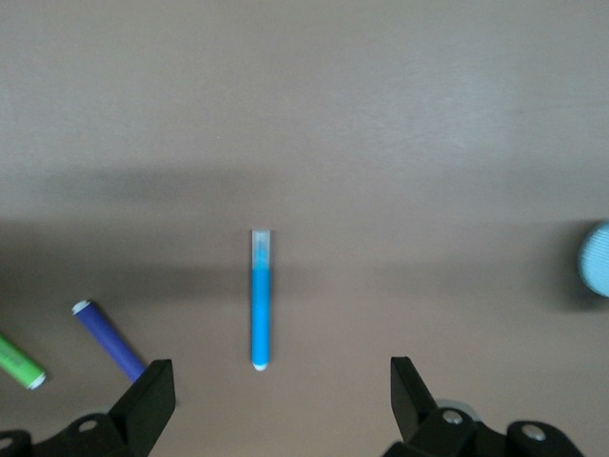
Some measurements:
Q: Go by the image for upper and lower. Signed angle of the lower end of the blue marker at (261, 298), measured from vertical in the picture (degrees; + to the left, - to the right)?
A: 0
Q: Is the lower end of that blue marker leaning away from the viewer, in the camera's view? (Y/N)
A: Y
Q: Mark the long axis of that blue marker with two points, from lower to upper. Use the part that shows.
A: (261, 370) and (261, 229)
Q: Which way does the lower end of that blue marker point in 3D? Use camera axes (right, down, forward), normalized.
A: [-0.02, 0.99, 0.17]
